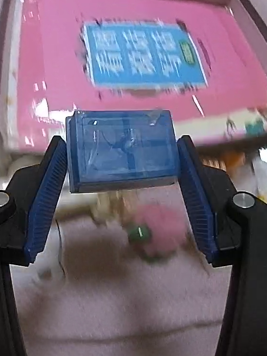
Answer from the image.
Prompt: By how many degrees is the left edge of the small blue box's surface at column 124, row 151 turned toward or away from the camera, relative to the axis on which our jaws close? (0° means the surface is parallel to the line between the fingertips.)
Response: toward by 9°

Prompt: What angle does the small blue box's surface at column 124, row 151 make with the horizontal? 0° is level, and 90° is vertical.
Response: 6°

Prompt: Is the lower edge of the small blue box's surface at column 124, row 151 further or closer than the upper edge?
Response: closer

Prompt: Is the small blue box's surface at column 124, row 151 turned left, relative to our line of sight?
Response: no

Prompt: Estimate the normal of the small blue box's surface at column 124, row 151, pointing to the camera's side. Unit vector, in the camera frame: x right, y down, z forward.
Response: x=0.22, y=-0.22, z=-0.95

